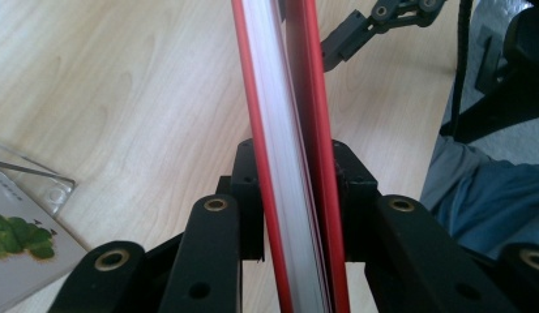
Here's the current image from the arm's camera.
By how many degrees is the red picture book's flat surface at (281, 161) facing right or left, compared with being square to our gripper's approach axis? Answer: right by 4°
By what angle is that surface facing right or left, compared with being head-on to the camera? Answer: right by 7°
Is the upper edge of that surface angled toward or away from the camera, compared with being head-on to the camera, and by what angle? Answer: toward by 4°
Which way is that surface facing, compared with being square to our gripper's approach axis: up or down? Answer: up
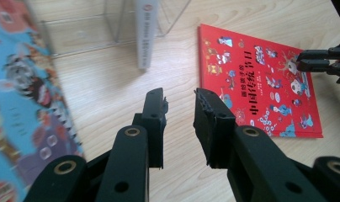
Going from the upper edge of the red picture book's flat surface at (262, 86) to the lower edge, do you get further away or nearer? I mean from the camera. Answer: nearer
